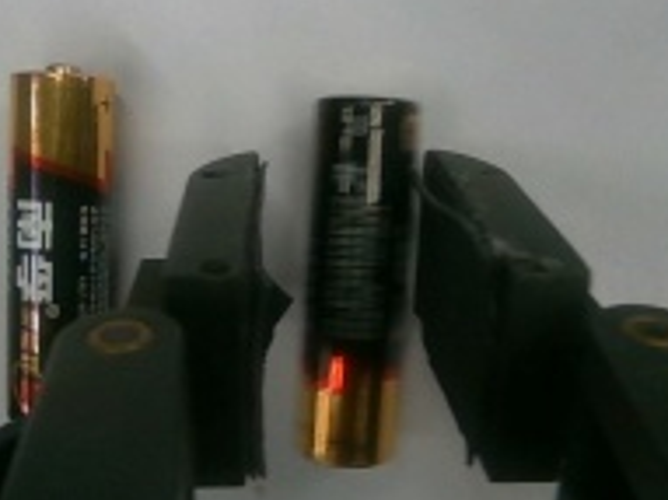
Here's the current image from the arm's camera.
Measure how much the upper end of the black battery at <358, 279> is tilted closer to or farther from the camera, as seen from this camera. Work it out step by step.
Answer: Ends: upper <370, 97>; lower <345, 465>
Axis, lower to upper (right, down, forward): (0.06, -0.99, -0.09)
Result: closer to the camera by 8 deg
